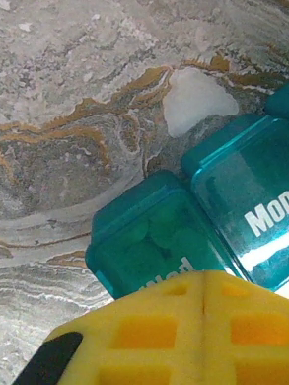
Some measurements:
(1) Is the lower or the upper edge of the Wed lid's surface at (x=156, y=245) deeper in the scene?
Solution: Lower.
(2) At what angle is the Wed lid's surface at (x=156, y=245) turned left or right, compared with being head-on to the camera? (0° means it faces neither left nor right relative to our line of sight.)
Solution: 6 degrees right.
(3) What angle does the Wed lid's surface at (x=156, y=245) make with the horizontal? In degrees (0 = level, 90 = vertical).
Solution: 2 degrees.
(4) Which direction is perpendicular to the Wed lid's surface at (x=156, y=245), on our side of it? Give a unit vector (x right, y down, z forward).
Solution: [0.07, 0.28, -0.96]
